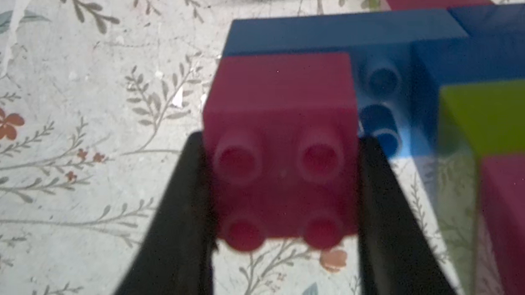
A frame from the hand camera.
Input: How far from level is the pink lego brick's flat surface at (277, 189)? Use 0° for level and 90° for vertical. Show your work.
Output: Normal (right, down, forward): [-0.08, 0.53, -0.84]
Up: [-0.01, 0.58, -0.81]
Result: 5 degrees
